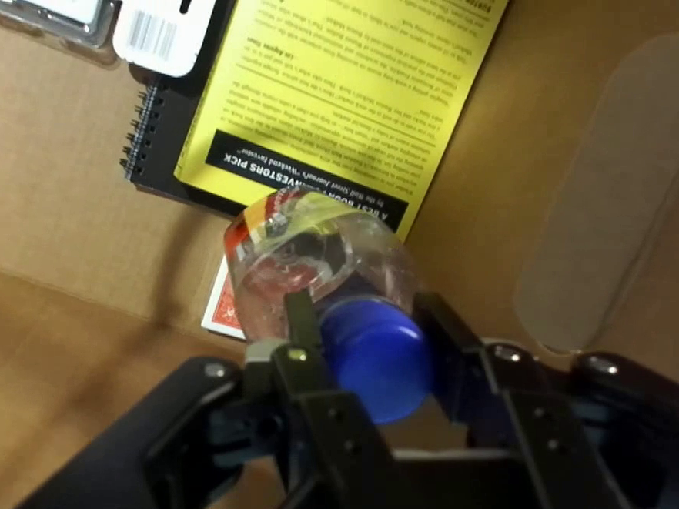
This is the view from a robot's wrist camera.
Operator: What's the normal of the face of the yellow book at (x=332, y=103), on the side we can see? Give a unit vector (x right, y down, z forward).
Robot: x=0.24, y=0.21, z=-0.95
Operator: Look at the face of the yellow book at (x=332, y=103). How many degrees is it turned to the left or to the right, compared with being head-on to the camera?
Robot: right by 13 deg
